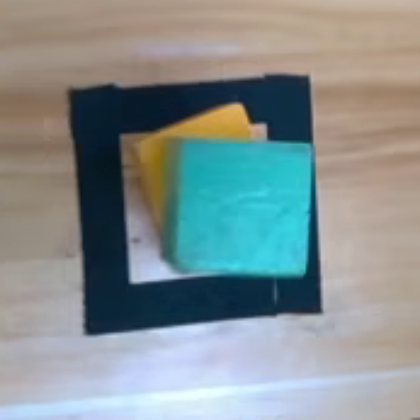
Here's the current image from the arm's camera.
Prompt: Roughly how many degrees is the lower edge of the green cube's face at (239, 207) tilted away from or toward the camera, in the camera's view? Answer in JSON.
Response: {"direction": "away", "degrees": 6}

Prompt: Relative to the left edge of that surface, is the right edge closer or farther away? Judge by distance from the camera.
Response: farther away

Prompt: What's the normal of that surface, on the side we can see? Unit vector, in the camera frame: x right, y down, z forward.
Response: (0.17, 0.10, -0.98)

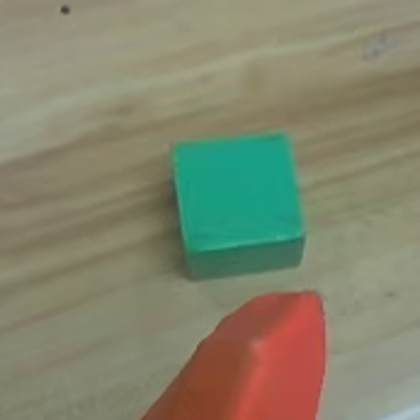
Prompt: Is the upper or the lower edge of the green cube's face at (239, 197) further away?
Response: the upper edge

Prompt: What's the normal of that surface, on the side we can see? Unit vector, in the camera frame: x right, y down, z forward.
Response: (-0.03, -0.31, -0.95)

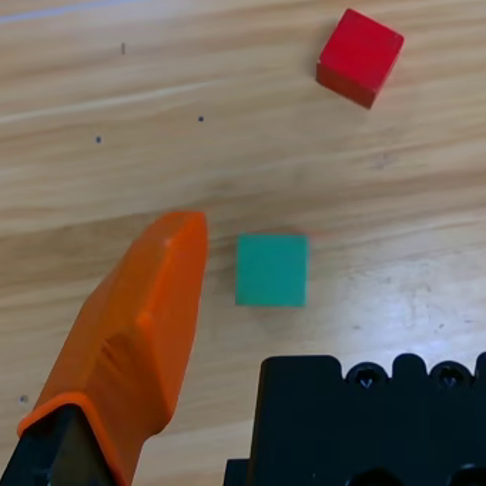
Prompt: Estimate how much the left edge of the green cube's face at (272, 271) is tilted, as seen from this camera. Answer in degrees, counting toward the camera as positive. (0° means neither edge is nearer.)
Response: -4

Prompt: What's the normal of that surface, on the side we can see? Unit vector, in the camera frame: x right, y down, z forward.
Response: (-0.13, -0.02, -0.99)

